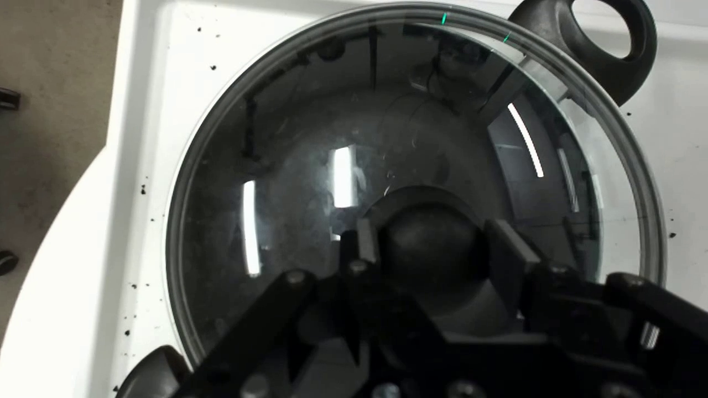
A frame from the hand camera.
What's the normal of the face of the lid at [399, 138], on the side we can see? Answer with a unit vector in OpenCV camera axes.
(-0.02, -0.05, -1.00)
